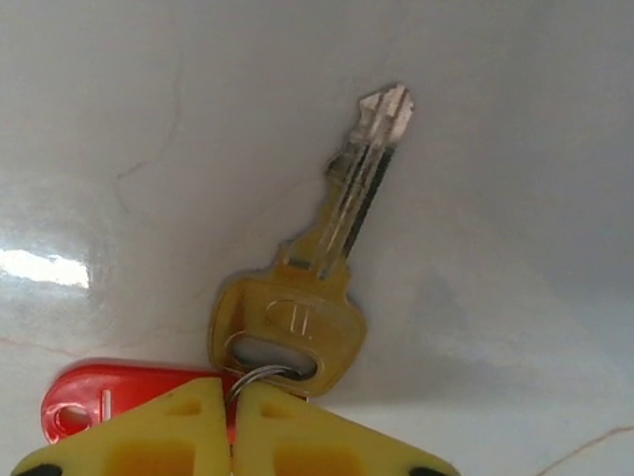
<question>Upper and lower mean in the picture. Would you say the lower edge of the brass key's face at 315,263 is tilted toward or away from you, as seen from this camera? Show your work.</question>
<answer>Normal (right, down, forward): (0.12, 0.39, -0.91)
Result: away</answer>
